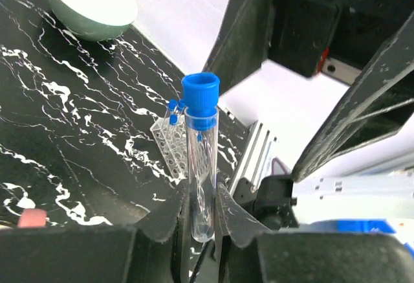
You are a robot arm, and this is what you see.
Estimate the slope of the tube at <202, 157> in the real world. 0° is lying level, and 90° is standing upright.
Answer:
49 deg
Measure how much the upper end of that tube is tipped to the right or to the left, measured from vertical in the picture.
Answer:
1 deg to the left
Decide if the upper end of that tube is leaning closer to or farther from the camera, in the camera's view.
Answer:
closer to the camera
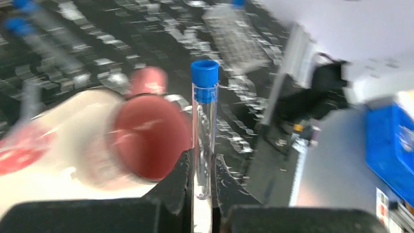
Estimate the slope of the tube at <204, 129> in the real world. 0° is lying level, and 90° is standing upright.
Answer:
39 deg
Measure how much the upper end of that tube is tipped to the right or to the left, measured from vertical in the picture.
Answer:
1 deg to the right
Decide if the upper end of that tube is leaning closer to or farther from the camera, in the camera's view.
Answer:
closer to the camera
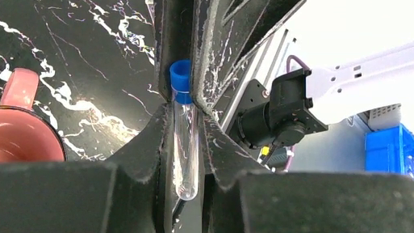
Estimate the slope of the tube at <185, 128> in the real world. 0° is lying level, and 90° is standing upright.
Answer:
30 deg
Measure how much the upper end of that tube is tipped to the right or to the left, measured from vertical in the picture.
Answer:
4 deg to the left
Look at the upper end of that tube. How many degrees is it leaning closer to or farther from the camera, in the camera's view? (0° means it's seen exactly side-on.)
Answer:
25 deg closer to the camera
